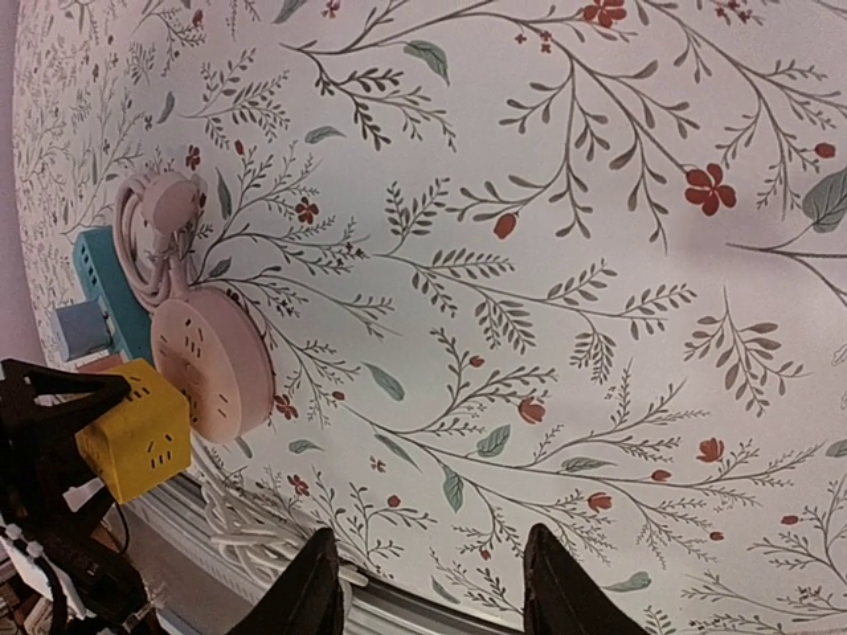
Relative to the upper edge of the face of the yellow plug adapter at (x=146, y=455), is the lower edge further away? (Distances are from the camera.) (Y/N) Y
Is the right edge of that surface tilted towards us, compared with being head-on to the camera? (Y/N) N
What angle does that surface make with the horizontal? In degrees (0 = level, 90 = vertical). 90 deg.
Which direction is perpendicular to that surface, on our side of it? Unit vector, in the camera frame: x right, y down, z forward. [0.86, 0.39, -0.33]
